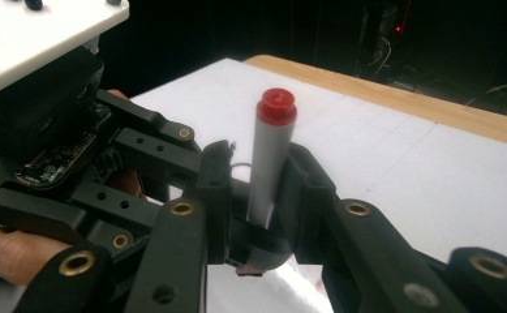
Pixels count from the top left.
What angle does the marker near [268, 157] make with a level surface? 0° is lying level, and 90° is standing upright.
79 degrees
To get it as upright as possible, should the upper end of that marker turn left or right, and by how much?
Turn it left by 10 degrees
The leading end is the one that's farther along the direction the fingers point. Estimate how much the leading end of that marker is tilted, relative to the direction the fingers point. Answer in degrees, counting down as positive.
73
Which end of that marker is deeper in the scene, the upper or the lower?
The lower end
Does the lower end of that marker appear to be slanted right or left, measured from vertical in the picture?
Left
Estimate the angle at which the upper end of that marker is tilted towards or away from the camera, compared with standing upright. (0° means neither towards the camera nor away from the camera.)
Away from the camera by 4 degrees
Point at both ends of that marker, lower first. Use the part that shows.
[256, 225] and [281, 88]
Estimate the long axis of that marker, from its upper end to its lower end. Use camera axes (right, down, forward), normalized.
x=-0.12, y=0.82, z=0.56
